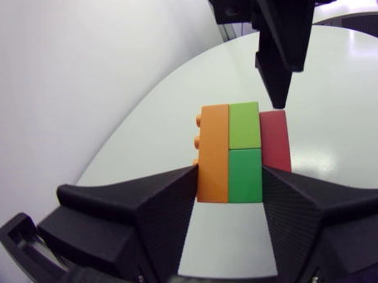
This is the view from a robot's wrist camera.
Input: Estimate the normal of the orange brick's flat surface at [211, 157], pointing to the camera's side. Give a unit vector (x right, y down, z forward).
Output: x=-0.35, y=-0.31, z=-0.88
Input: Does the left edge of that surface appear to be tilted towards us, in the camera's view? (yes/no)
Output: no
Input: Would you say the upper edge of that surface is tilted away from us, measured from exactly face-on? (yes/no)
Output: yes
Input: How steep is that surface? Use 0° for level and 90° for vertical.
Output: 26°
